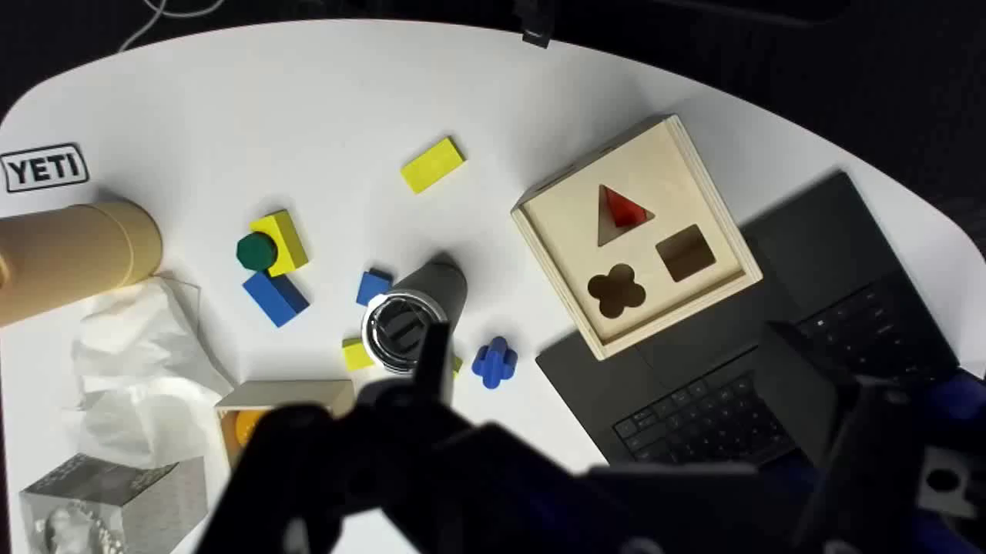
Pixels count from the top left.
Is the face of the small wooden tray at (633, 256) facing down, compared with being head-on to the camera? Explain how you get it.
Normal (right, down, forward): [-0.08, 0.25, -0.97]
Result: yes

